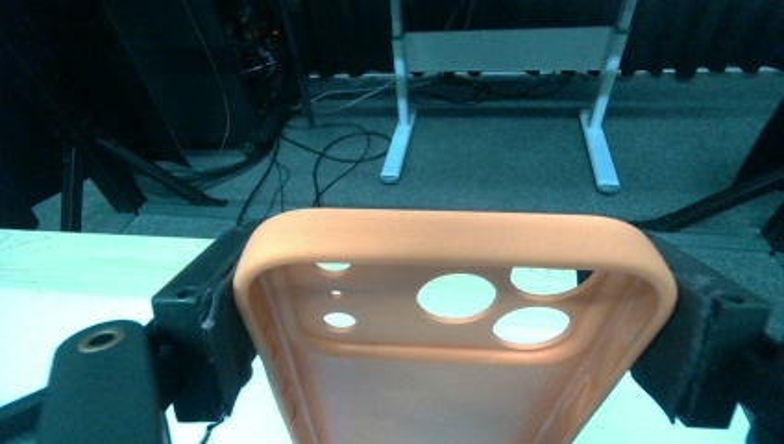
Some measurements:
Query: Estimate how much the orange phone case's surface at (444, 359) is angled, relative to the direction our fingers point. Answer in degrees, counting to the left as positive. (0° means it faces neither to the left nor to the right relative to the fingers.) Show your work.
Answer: Normal (right, down, forward): x=-0.06, y=0.56, z=-0.83
Fingers: x=-0.01, y=-0.31, z=0.95
Result: 4
